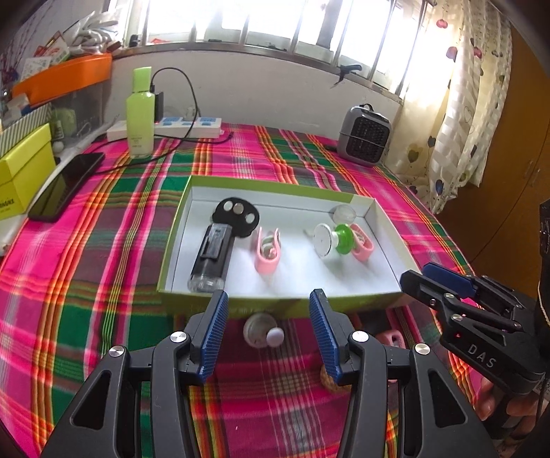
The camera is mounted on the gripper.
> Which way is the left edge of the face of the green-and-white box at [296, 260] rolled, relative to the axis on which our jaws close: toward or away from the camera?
toward the camera
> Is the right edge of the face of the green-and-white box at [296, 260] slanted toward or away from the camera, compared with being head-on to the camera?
away from the camera
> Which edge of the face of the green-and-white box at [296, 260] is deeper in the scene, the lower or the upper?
the upper edge
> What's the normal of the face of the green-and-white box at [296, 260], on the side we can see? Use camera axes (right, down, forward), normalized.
x=0.22, y=-0.71, z=-0.67
